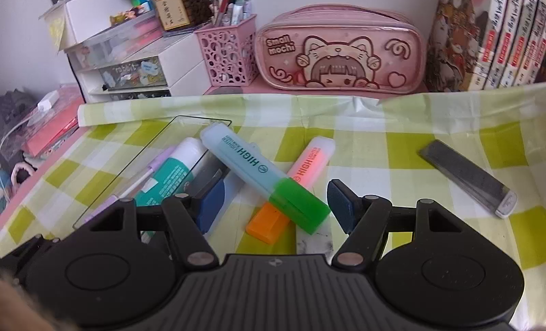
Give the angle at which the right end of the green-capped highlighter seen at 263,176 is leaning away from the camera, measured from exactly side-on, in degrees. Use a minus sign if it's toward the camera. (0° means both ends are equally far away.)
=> -23
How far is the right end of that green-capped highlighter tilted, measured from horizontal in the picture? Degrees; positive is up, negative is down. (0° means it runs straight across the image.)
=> -39
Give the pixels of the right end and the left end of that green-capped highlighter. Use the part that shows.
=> 322,223 and 205,127
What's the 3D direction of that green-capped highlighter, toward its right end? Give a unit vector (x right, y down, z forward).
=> x=0.74, y=0.58, z=-0.35
